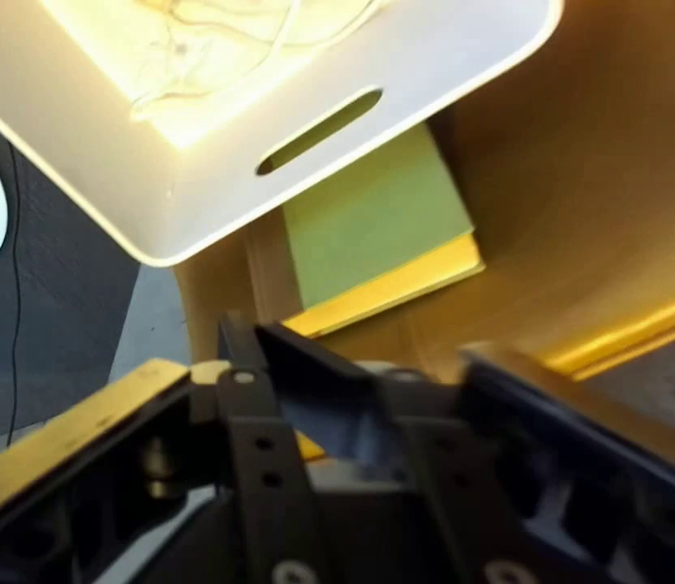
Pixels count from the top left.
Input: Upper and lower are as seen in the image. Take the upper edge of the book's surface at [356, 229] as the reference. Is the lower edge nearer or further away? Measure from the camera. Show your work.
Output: Normal (right, down, forward): x=-0.48, y=-0.40, z=-0.78
Result: nearer
